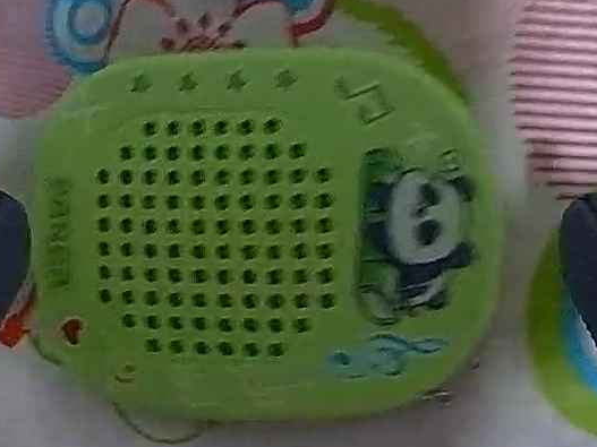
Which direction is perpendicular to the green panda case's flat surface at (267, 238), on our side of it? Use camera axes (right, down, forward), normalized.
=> x=-0.07, y=0.05, z=-1.00
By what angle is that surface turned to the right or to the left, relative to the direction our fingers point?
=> left by 6 degrees
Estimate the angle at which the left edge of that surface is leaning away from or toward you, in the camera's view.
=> away by 7 degrees
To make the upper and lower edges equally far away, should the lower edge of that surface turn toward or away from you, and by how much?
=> turn it toward me by 4 degrees
